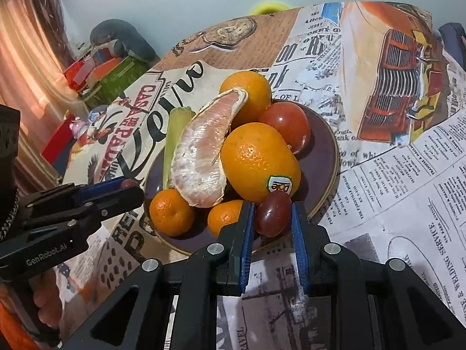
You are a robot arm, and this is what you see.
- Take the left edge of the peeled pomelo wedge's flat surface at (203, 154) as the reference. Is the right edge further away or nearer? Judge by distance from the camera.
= Nearer.
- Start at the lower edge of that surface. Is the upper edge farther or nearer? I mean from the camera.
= Farther.
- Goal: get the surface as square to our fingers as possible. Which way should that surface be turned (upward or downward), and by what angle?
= Turn it down by 38°.
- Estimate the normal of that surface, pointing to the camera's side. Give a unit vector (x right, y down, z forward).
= x=-0.18, y=-0.32, z=-0.93
